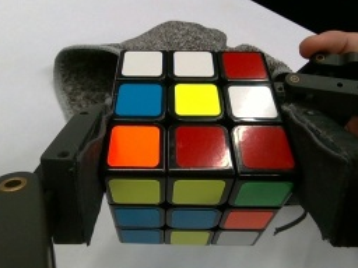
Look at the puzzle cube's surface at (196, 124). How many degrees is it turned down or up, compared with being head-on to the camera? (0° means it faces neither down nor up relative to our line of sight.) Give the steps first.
Normal (right, down, forward): [0.05, -0.57, -0.82]
Result: up by 37 degrees
